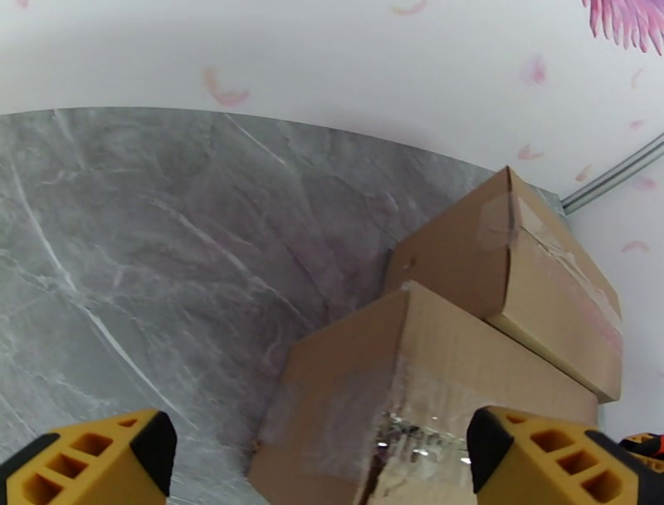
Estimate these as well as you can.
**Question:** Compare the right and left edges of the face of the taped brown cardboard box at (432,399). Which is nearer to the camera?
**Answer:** the left edge

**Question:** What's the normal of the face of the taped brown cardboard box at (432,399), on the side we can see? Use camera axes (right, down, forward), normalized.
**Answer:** (0.43, -0.37, -0.82)

